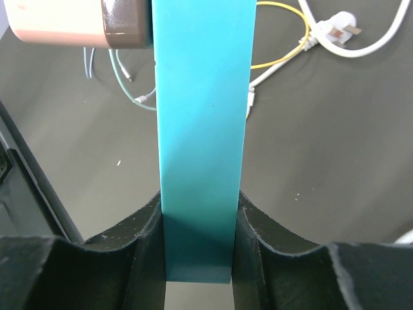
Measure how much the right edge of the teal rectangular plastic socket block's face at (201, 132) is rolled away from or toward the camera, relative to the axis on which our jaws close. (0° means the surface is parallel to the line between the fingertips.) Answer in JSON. {"direction": "toward", "degrees": 2}
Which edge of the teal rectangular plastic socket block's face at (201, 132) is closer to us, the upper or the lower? Upper
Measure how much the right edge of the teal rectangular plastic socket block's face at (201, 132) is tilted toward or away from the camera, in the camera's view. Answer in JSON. {"direction": "toward", "degrees": 3}
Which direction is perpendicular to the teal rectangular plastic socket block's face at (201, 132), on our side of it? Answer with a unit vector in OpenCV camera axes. x=-0.03, y=0.36, z=-0.93
